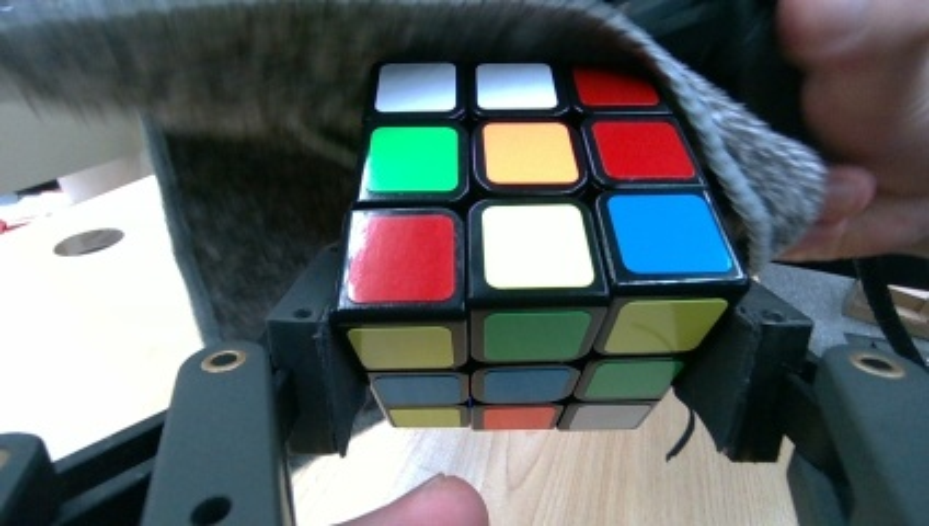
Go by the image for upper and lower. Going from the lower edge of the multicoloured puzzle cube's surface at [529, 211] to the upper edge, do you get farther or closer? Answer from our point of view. farther
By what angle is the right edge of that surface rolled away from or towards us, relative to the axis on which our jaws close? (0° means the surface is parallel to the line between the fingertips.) 2 degrees towards
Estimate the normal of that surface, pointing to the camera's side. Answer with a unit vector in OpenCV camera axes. (-0.03, -0.52, -0.85)
